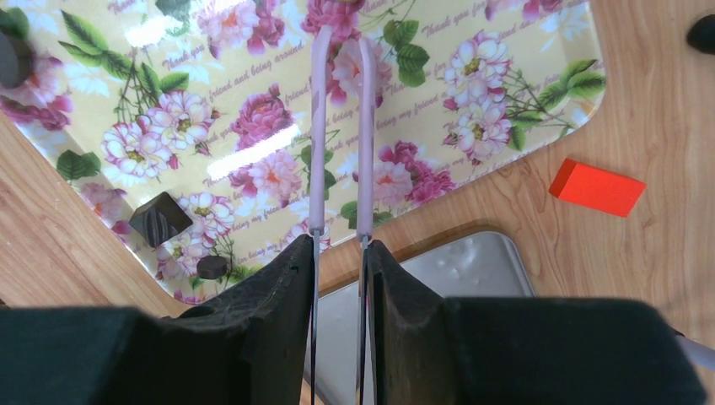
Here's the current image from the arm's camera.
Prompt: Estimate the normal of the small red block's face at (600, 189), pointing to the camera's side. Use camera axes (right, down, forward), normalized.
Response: [0.01, 0.40, -0.92]

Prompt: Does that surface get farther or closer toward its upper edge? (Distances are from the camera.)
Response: closer

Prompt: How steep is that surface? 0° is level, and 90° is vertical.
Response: 2°

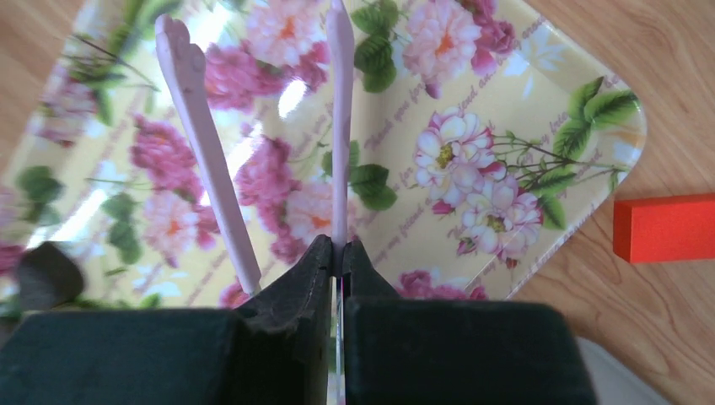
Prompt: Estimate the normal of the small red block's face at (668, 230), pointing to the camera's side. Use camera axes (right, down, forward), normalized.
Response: [-0.11, 0.20, -0.97]

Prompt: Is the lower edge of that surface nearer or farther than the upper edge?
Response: farther

